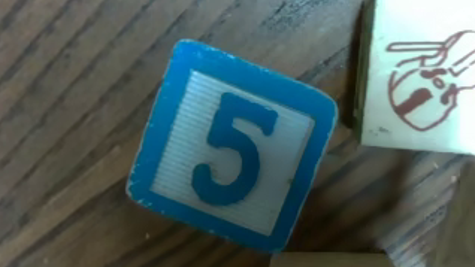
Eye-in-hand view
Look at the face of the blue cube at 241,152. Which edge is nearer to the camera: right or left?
The right edge
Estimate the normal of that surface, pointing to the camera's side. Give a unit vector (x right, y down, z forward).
[-0.16, 0.09, -0.98]
